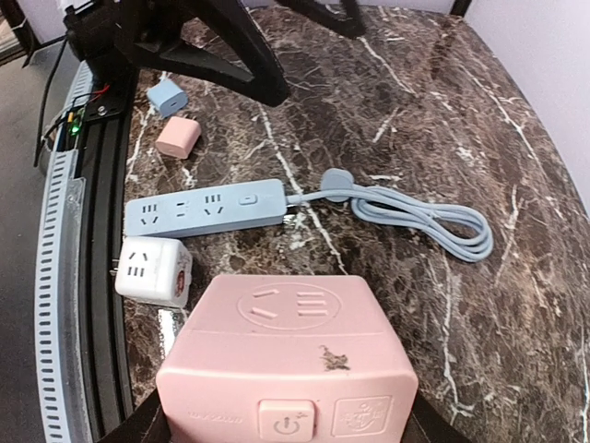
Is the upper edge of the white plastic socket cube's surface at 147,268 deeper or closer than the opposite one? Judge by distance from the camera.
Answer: Deeper
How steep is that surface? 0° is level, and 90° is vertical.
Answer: 1°
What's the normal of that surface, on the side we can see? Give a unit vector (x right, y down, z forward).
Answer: (0.07, -0.41, -0.91)
